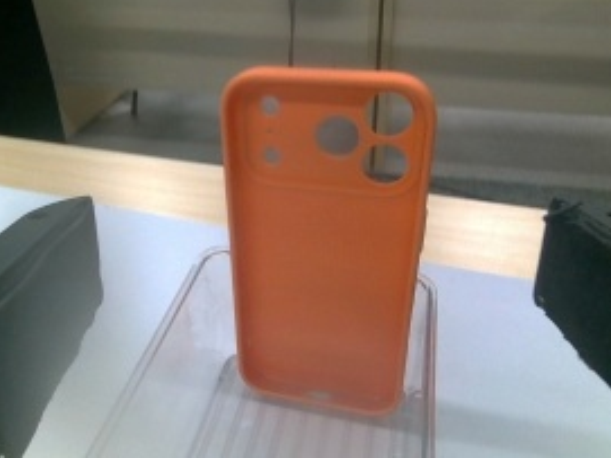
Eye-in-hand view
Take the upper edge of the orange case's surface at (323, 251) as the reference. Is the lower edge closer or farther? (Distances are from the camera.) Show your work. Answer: Normal (right, down, forward): (-0.18, 0.47, -0.86)
Result: Farther.
